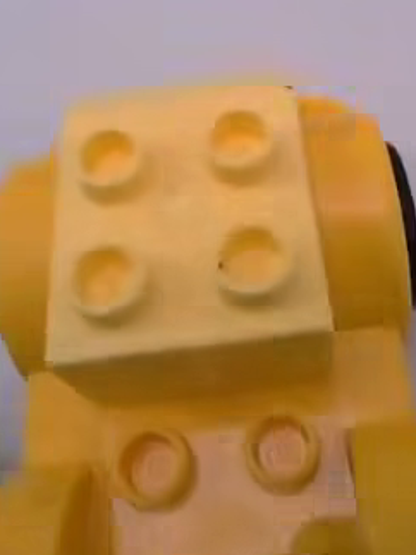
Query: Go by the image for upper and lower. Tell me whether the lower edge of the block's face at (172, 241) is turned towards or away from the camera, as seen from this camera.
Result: Towards.
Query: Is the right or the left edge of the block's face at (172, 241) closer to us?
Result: Right.
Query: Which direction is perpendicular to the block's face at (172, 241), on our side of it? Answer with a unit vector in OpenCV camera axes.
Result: [-0.20, -0.33, -0.92]
